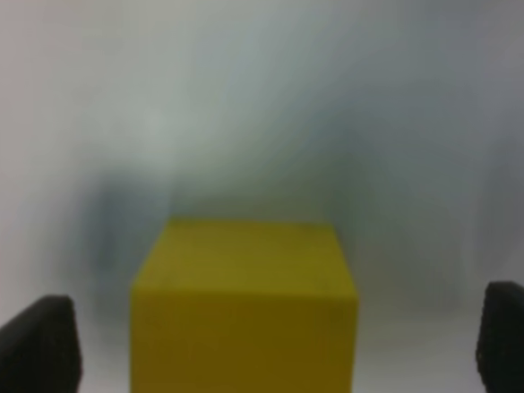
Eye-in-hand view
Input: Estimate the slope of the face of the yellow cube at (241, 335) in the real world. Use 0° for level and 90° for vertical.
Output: 2°
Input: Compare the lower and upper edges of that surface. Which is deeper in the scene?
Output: lower
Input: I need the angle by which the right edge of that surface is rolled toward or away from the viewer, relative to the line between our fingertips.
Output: 0°
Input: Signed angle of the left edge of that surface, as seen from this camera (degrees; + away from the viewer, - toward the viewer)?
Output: 0
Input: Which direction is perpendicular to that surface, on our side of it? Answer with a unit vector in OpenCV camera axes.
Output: x=0.04, y=0.18, z=-0.98
